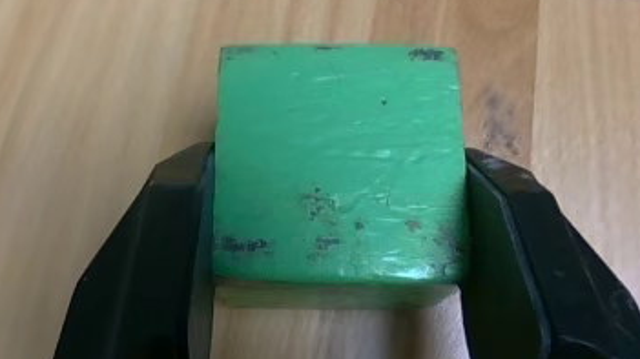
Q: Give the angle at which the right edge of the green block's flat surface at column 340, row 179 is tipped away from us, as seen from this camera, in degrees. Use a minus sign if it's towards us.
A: 3
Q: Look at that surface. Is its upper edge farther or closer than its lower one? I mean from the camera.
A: farther
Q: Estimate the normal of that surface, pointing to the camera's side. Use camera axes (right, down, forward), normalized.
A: [0.03, -0.29, -0.96]
